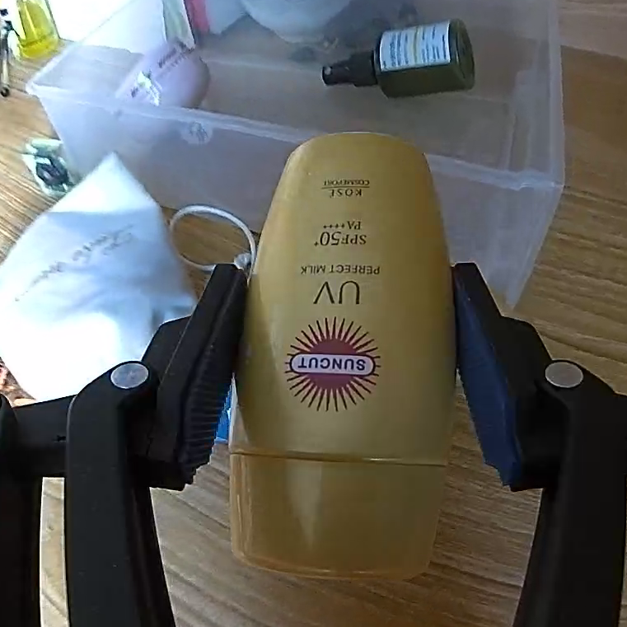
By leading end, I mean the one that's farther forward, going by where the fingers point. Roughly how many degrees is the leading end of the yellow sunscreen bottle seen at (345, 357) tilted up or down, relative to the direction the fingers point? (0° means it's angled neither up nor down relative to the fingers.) 40° up.
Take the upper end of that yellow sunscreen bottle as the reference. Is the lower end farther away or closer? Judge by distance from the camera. Closer.
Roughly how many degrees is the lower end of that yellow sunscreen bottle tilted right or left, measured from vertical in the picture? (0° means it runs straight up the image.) 6° left.
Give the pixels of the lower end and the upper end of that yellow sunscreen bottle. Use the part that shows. (323, 576) and (365, 133)
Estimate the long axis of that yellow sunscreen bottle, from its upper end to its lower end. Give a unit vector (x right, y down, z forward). x=-0.12, y=0.95, z=-0.29
